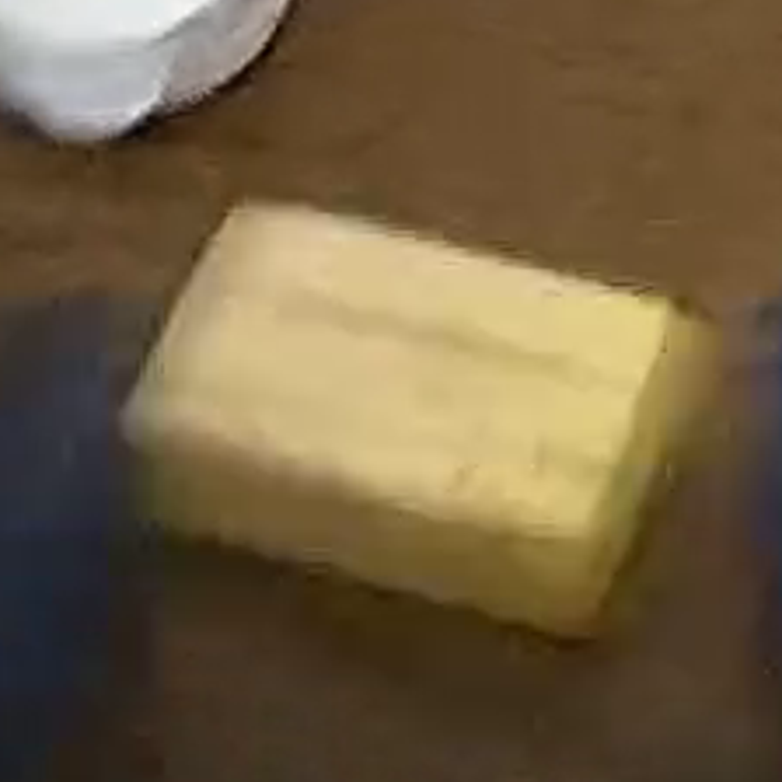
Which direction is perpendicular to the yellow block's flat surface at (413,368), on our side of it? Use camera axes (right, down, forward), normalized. x=-0.02, y=-0.63, z=-0.78
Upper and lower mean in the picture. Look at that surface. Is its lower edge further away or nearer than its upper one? Nearer.
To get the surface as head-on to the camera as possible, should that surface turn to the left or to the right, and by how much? Turn it to the right by 1°.
